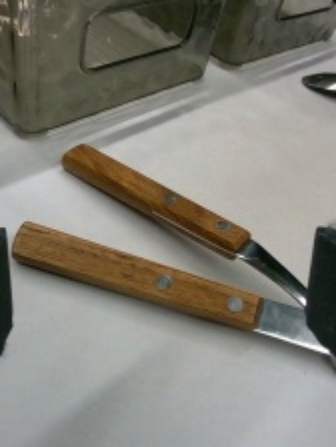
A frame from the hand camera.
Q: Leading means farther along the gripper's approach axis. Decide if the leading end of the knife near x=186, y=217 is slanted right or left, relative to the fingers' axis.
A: Left.
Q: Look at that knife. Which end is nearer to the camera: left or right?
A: Right.
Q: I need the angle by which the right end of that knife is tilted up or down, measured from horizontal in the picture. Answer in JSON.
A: {"direction": "down", "degrees": 29}
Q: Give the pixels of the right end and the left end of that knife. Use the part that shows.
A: x=314, y=288 and x=66, y=151
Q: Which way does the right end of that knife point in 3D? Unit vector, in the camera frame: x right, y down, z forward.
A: x=0.82, y=0.47, z=-0.32
